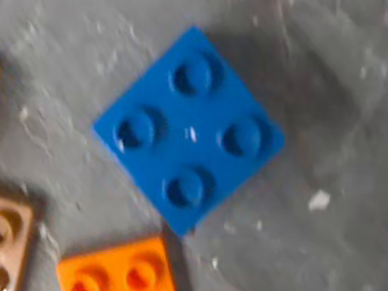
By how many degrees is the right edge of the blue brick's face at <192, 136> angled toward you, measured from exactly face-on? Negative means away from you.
2
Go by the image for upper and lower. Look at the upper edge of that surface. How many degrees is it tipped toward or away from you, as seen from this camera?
4° toward
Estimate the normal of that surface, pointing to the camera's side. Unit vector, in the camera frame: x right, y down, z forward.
(-0.04, 0.08, -1.00)
